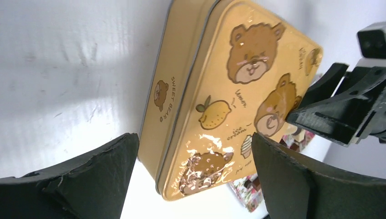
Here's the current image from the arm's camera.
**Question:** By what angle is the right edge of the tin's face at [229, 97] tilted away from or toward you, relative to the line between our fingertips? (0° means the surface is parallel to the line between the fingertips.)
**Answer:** 34 deg away

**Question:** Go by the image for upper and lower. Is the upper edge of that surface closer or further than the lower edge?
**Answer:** closer

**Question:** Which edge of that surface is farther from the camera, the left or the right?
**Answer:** right

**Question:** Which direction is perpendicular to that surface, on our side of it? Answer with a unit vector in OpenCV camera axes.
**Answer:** [0.55, 0.42, -0.72]

